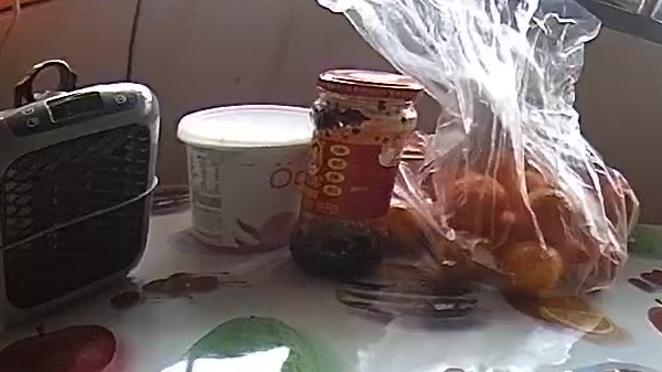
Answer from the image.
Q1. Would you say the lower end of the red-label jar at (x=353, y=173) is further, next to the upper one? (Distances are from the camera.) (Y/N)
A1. Y

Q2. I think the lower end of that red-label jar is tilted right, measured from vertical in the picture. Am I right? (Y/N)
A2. N

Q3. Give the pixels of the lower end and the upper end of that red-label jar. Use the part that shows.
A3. (x=335, y=278) and (x=376, y=71)

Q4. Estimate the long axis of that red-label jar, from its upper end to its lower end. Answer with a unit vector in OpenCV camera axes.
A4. x=-0.11, y=0.95, z=0.28

